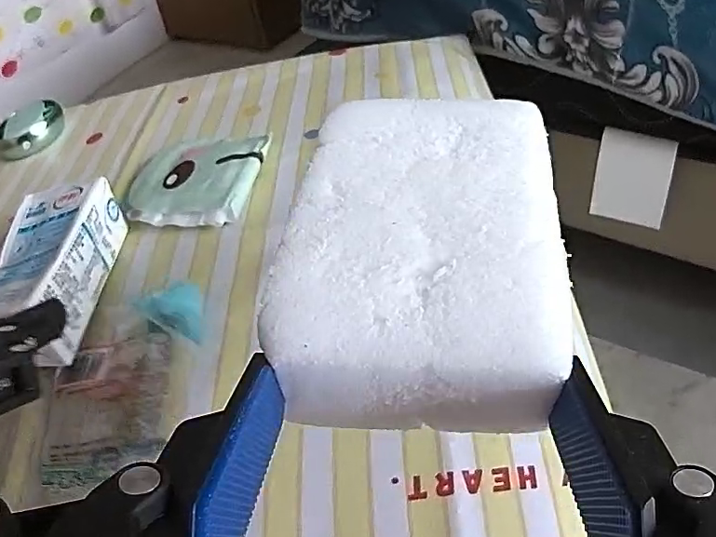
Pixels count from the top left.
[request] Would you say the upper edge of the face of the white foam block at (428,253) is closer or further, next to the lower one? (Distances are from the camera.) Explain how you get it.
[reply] Normal (right, down, forward): x=-0.10, y=-0.64, z=-0.76
Result: further
